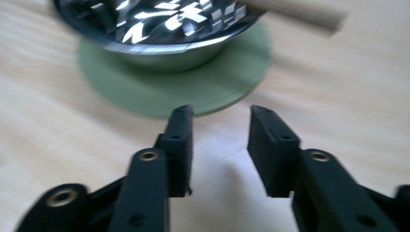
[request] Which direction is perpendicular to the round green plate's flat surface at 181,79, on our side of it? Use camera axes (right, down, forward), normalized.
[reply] (0.04, -0.51, -0.86)
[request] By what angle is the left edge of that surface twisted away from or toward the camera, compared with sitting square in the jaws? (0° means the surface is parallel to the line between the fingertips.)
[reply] Toward the camera by 1°
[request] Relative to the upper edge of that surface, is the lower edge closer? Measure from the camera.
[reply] Yes
